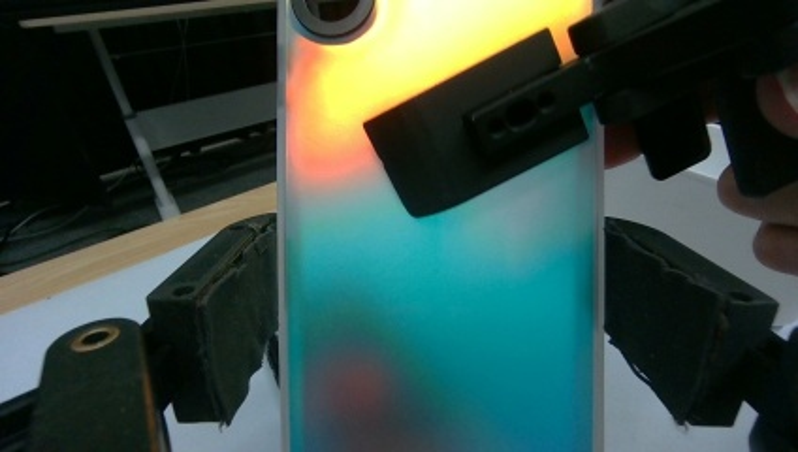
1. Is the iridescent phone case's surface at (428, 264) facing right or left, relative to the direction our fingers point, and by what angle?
0 degrees
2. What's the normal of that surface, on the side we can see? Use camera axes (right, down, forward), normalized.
x=0.01, y=-0.07, z=-1.00
